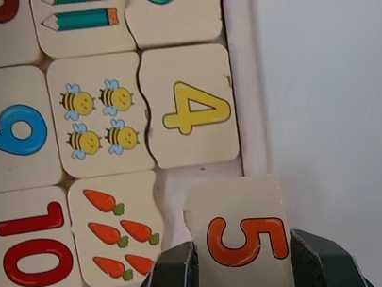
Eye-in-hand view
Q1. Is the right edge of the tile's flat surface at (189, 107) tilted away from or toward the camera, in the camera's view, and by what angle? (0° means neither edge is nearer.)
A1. 4° away from the camera

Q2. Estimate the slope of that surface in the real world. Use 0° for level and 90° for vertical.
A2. 0°

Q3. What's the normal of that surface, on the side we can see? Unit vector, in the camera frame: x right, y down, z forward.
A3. (0.07, -0.04, -1.00)

